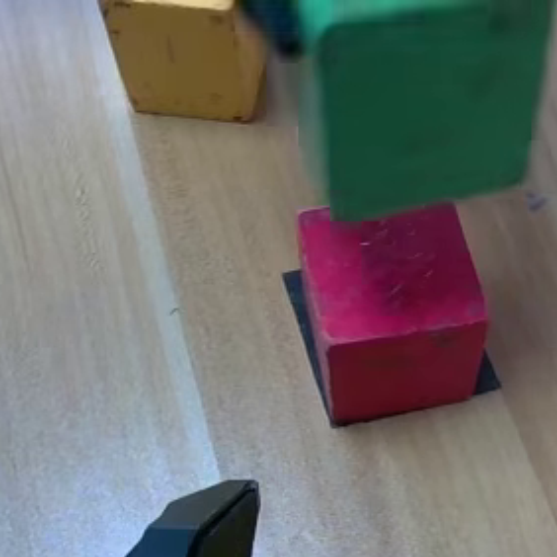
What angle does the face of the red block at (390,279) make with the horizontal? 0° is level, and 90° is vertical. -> 1 deg
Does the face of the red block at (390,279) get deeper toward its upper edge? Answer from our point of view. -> yes
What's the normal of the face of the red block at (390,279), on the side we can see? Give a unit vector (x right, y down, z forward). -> x=-0.09, y=-0.60, z=-0.79
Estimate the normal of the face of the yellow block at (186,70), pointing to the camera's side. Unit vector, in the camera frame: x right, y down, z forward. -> x=-0.15, y=0.76, z=-0.63
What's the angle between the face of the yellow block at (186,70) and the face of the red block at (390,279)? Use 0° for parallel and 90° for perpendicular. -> 87 deg
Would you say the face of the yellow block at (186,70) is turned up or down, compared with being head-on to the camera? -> down
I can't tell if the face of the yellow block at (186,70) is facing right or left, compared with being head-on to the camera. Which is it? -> left
